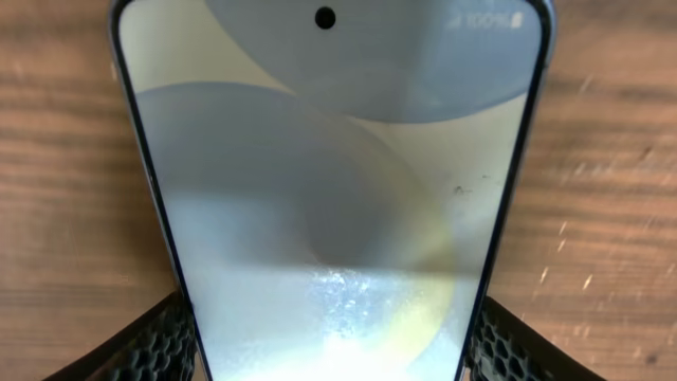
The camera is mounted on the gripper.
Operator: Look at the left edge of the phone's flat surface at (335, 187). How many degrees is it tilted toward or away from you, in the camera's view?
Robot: Away by 2 degrees
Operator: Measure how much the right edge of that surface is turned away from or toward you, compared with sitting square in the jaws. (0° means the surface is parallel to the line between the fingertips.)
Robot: Toward by 1 degree
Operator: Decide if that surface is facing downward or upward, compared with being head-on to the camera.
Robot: Down
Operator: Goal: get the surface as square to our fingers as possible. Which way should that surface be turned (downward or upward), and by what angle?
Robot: 0 degrees
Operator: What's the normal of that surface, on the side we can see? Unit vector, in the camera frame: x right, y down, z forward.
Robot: x=-0.03, y=0.44, z=-0.90
